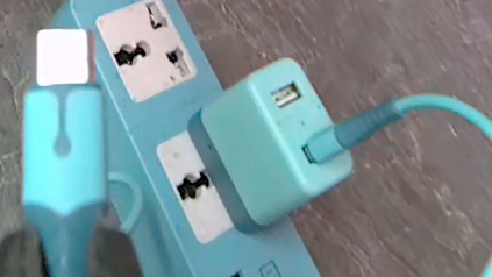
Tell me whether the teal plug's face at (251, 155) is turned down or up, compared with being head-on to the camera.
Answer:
Down
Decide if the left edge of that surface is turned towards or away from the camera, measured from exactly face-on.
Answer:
Away from the camera
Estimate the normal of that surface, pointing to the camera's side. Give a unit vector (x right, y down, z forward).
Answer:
[-0.68, 0.34, -0.65]
